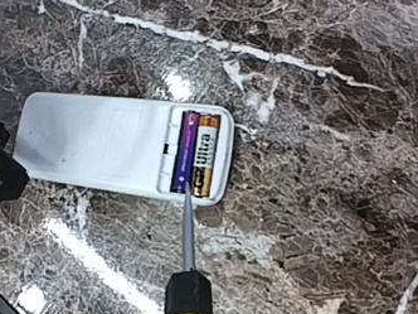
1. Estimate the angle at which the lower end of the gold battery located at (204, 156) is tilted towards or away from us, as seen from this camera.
towards by 6 deg
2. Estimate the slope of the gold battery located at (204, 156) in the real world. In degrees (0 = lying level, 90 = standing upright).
4 deg
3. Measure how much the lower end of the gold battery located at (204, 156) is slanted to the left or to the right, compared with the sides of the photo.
left by 7 deg
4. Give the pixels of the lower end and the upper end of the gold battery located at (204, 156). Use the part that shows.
(200, 197) and (209, 114)
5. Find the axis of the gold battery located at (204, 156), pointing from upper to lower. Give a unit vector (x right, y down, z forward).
[-0.11, 0.99, -0.09]
